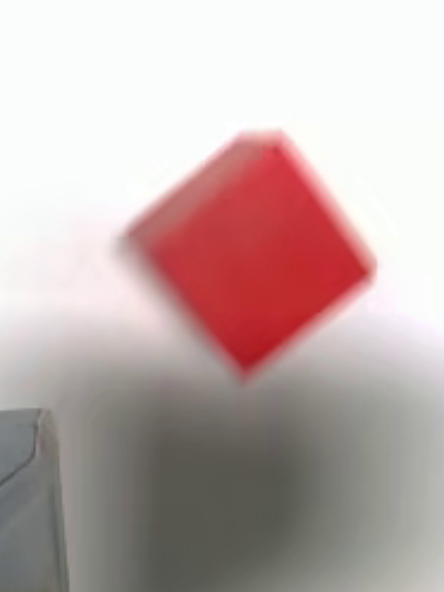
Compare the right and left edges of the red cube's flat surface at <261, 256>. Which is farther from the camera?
Right
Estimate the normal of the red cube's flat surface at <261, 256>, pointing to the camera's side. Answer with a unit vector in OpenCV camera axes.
(0.19, 0.12, -0.97)
